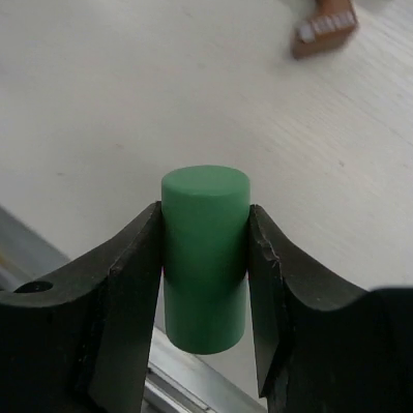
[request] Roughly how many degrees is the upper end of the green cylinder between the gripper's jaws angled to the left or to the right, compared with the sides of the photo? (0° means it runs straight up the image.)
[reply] right by 2 degrees
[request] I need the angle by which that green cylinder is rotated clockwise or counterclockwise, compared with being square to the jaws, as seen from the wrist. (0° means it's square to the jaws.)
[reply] CW by 2 degrees
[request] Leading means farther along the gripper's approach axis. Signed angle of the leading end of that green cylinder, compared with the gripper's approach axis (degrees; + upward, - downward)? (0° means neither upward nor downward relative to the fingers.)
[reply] 55
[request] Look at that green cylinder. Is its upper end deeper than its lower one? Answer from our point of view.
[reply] no
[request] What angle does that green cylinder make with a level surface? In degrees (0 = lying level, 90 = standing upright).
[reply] 19 degrees
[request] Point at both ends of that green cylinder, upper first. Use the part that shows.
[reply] (207, 165) and (202, 353)
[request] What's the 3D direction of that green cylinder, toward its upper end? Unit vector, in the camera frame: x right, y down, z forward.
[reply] (0.03, -0.93, -0.36)
